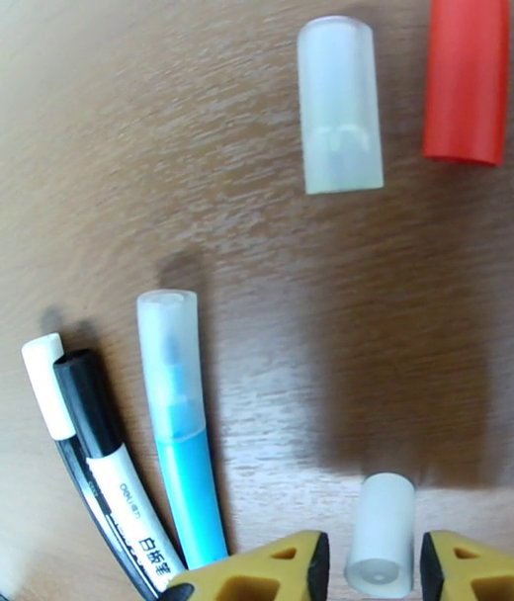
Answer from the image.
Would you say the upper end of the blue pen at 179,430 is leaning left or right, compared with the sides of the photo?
left
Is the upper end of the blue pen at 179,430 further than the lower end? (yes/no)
no
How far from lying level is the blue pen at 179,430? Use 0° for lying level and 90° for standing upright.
2°
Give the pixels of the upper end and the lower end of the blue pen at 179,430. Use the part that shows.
166,290 and 210,566
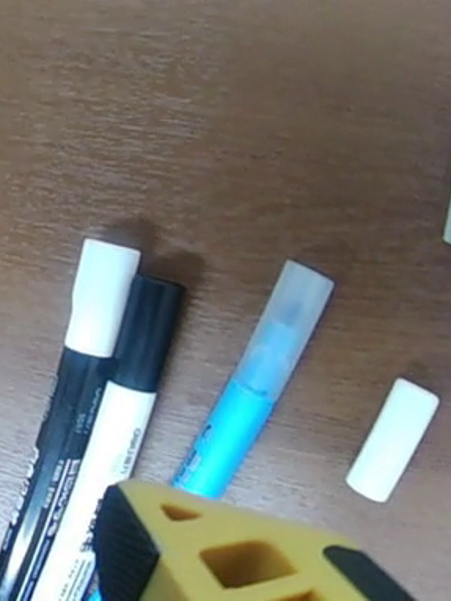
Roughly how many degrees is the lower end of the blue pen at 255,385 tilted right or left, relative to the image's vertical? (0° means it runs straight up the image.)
28° left
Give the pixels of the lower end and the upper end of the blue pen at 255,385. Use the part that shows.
190,494 and 312,270
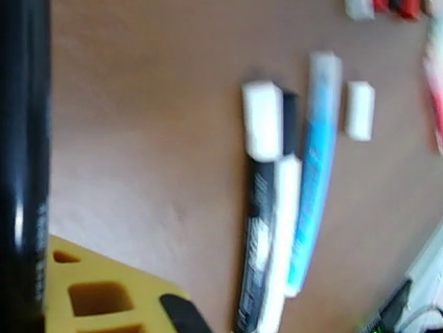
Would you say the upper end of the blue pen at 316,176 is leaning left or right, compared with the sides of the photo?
right
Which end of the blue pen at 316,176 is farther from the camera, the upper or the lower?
lower
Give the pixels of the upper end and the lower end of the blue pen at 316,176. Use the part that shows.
325,52 and 290,296
